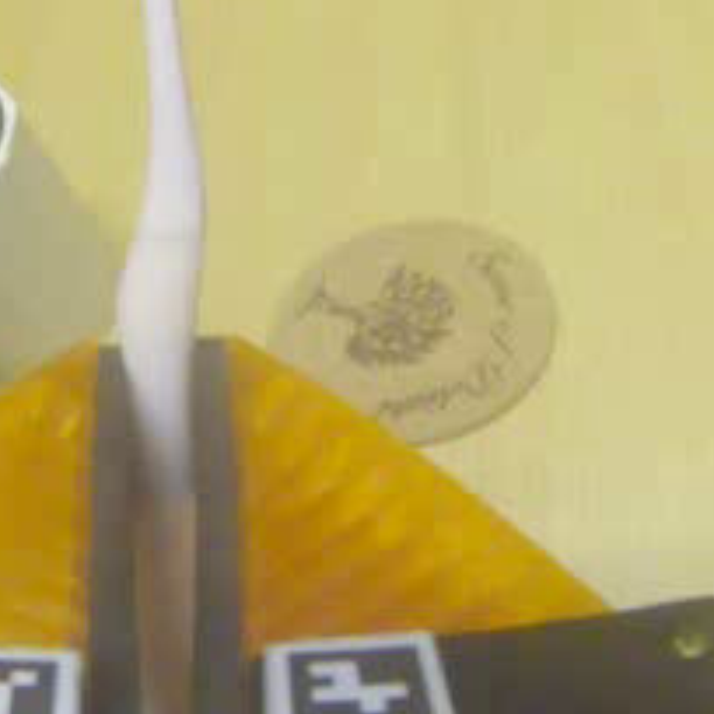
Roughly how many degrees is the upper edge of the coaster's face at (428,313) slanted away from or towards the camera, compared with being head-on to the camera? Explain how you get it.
Normal (right, down, forward): x=-0.17, y=-0.47, z=-0.87
Result: 30° away

